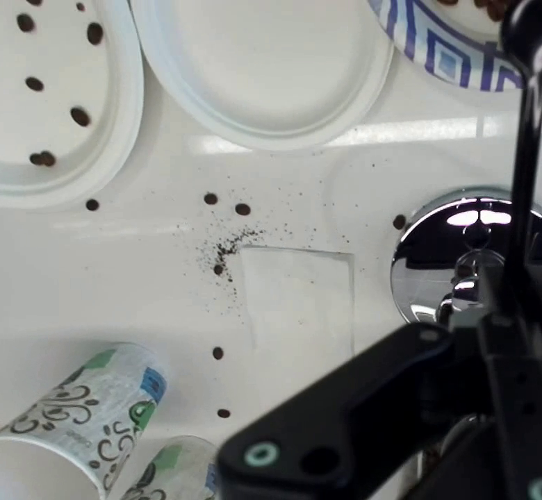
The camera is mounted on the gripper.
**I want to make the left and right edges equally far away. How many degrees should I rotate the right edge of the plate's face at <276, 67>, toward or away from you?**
turn it away from me by 19 degrees

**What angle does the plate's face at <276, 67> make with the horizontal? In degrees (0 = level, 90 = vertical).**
2 degrees

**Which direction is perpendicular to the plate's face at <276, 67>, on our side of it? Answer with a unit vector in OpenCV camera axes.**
(-0.32, 0.42, -0.85)

